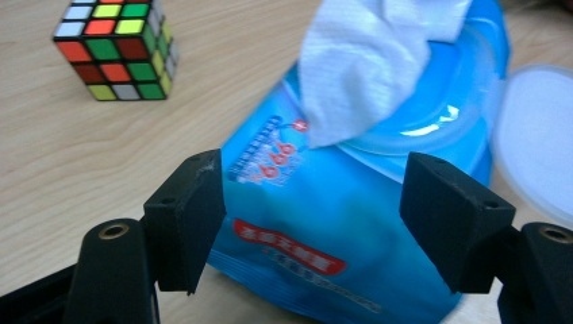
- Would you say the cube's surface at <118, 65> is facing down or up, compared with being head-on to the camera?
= down
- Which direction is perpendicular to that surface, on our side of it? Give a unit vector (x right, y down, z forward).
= x=0.06, y=0.82, z=-0.56
